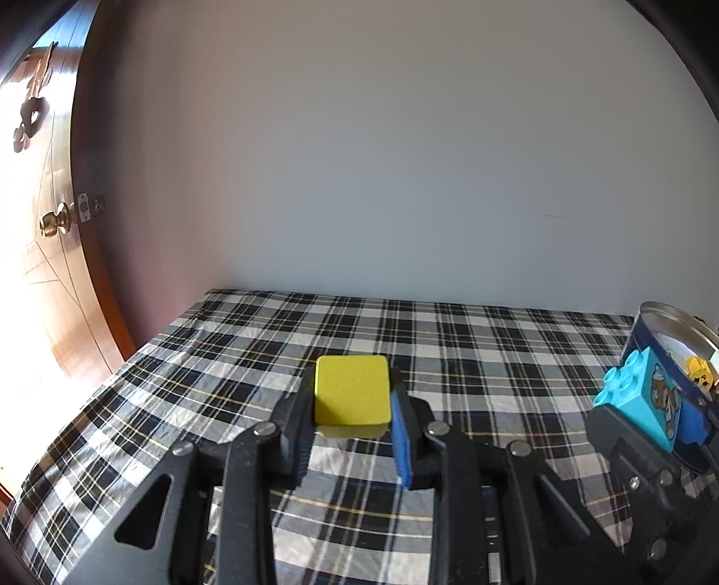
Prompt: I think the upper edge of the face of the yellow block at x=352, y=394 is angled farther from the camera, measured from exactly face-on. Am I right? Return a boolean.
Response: True

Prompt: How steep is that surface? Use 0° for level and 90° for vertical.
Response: 26°.

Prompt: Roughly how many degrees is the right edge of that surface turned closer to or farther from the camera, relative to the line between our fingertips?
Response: 0°.

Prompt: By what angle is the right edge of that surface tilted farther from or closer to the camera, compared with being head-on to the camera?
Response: 1° farther.

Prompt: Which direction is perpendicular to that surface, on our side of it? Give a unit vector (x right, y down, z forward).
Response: x=0.03, y=-0.63, z=-0.78

